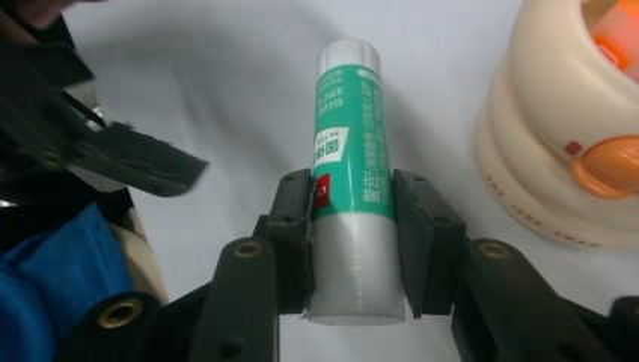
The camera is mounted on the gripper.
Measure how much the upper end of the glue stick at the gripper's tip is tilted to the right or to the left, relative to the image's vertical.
3° left
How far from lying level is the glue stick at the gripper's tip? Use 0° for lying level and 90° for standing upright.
5°
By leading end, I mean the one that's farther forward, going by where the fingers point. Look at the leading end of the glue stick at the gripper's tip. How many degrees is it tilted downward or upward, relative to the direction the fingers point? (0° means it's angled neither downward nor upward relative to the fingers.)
47° up
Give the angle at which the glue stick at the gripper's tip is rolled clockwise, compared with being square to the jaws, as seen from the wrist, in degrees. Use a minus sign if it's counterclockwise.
0
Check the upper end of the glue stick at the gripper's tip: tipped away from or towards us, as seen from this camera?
away
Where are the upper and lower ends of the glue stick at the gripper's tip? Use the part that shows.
column 345, row 39 and column 360, row 325
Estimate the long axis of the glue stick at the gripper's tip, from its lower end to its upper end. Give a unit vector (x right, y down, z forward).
(0.00, -0.90, 0.43)
